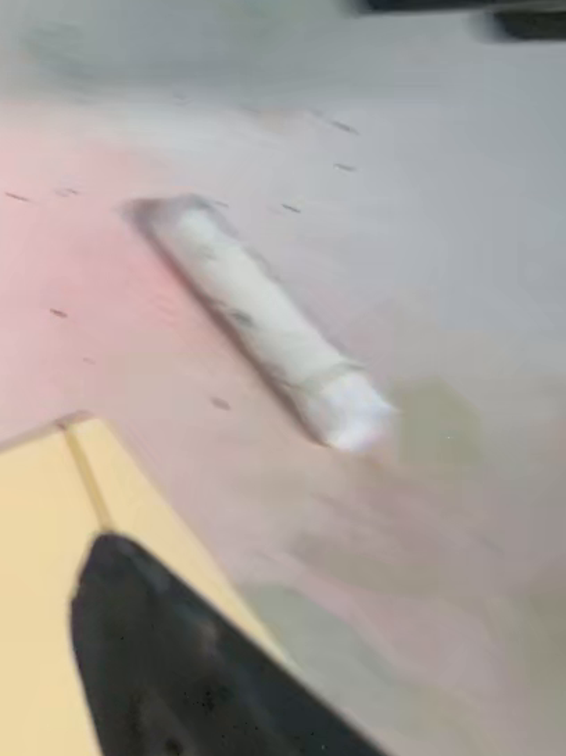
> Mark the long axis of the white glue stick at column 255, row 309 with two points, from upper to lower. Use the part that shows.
column 155, row 190 and column 371, row 446
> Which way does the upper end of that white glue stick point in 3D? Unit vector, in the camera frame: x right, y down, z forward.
[-0.54, -0.75, 0.37]
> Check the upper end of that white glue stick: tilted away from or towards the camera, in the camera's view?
Away from the camera.
